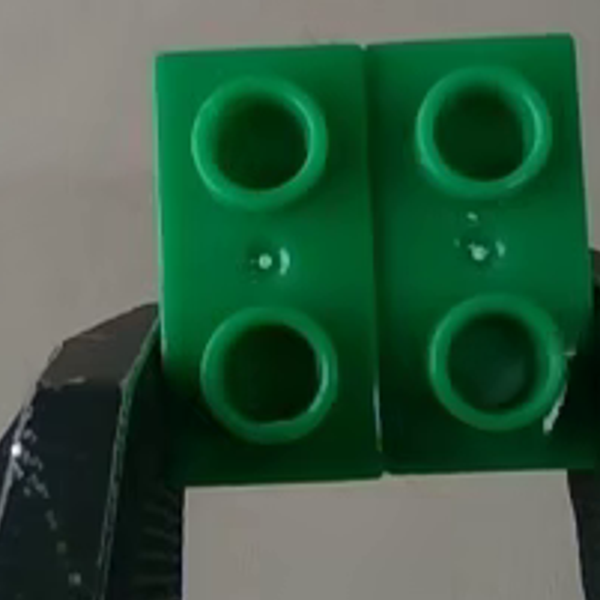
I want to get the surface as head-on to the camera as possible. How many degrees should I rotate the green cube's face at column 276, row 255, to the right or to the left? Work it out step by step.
Normal (right, down, forward): (-0.03, 0.03, -1.00)
Result: Turn it right by 3°

